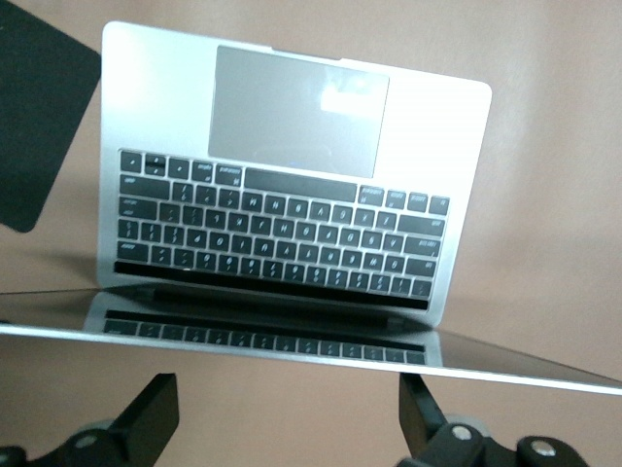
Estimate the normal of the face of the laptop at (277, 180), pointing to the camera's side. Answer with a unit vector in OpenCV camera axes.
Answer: (0.04, 0.19, -0.98)
